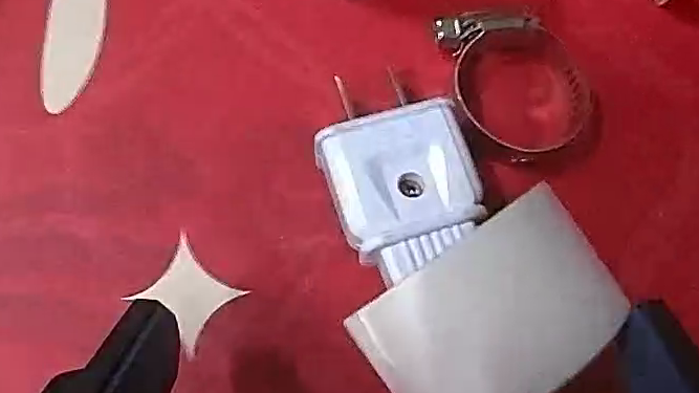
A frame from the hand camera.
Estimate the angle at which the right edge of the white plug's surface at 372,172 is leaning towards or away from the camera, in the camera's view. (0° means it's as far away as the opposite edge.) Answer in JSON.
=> {"direction": "away", "degrees": 5}
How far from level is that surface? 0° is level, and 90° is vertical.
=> 3 deg.
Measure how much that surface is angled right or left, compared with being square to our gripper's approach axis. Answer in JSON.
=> {"direction": "right", "degrees": 8}
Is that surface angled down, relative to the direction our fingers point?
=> Nope.
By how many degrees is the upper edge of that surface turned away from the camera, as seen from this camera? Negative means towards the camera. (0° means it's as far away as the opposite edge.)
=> 12
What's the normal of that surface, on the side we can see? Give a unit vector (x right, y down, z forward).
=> x=0.06, y=-0.18, z=-0.98
